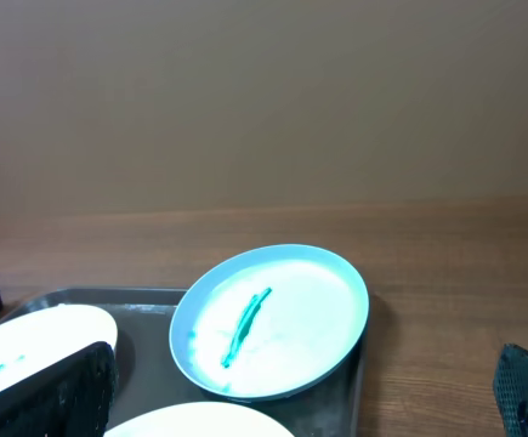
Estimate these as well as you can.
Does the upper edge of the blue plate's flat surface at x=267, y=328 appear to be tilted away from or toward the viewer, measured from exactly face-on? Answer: Away from the viewer.
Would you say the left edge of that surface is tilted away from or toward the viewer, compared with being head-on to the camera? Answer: Away from the viewer.
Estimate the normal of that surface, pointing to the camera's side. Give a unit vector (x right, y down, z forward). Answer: (-0.20, -0.81, -0.55)
